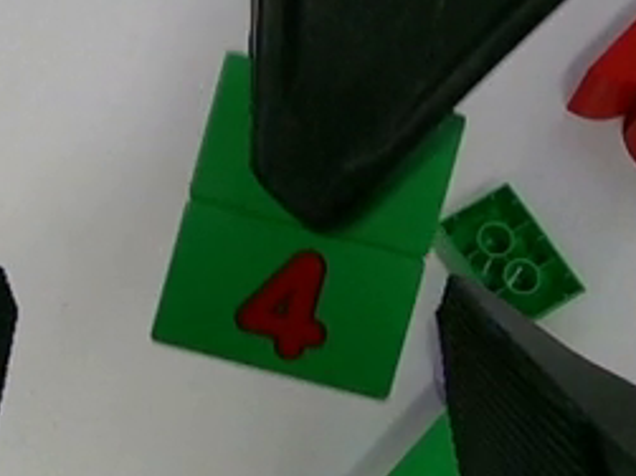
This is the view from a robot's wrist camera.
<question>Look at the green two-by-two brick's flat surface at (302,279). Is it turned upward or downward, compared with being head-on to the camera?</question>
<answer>down</answer>
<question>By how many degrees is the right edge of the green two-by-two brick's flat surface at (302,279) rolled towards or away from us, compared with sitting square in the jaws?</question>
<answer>1 degree towards</answer>
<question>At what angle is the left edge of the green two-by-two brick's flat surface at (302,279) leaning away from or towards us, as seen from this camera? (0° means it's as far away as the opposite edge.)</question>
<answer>1 degree towards</answer>
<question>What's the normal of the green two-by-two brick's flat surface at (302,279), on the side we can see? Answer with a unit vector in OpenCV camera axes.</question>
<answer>(0.04, 0.14, -0.99)</answer>
